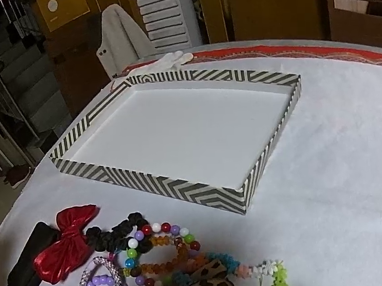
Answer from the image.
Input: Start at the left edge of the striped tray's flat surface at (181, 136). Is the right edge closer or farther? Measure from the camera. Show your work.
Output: Normal (right, down, forward): (-0.29, -0.75, -0.60)
Result: Closer.
